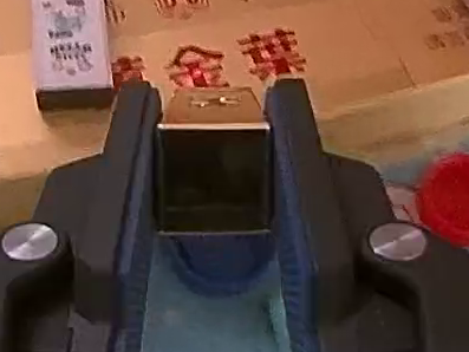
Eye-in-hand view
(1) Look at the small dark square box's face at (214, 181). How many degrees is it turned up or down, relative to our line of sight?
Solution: down by 19°
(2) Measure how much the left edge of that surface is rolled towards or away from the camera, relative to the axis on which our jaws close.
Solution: towards by 2°
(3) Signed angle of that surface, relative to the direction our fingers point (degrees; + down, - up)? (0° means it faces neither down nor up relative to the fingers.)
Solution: -18
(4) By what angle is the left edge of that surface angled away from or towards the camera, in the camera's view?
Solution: towards by 3°
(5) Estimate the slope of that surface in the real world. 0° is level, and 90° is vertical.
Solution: 46°
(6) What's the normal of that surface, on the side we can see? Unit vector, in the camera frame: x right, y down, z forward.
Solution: x=0.08, y=0.31, z=-0.95
